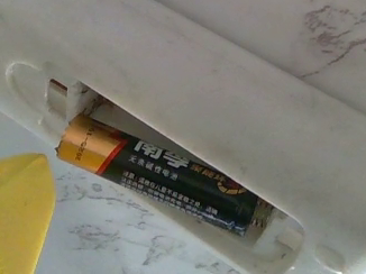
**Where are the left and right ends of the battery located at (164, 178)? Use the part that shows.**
(64, 132) and (266, 223)

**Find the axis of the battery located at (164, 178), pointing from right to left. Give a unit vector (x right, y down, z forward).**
(-0.91, -0.39, 0.15)

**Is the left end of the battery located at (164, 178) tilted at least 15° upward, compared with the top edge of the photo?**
yes

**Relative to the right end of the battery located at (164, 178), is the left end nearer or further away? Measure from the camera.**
further away

